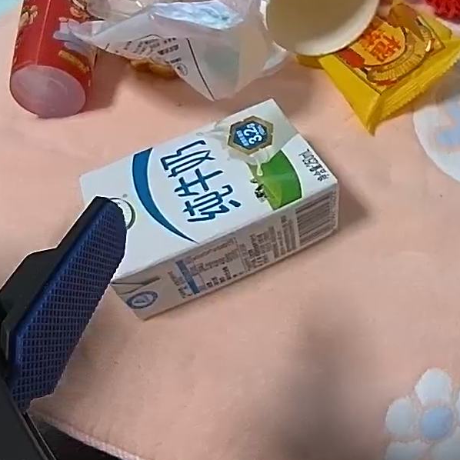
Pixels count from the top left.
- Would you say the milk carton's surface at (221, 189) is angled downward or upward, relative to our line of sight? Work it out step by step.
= Normal (right, down, forward): (-0.18, -0.54, -0.82)
Result: up
